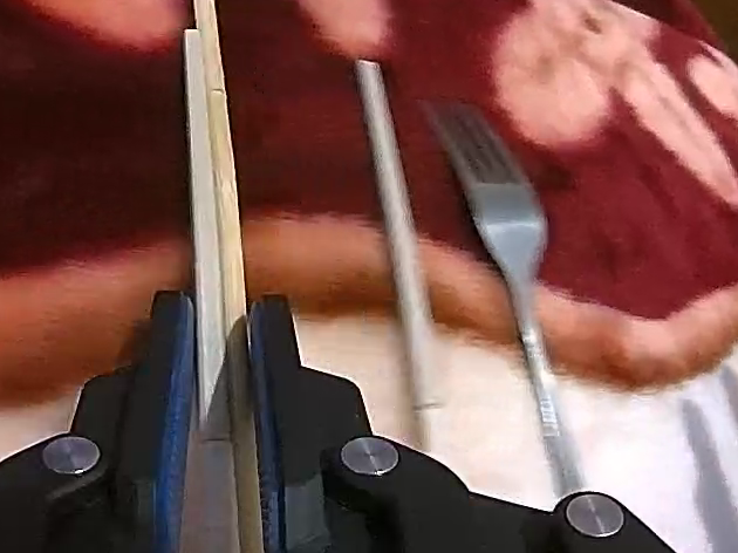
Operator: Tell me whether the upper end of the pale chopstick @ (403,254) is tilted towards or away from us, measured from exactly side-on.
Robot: away
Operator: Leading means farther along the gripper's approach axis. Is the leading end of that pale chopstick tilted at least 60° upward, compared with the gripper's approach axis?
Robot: no
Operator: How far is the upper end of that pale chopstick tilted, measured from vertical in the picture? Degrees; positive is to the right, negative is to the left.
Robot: -10
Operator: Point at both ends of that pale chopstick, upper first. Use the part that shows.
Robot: (365,59) and (433,449)
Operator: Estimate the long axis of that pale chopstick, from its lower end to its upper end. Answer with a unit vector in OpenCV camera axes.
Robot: (-0.14, -0.93, 0.34)
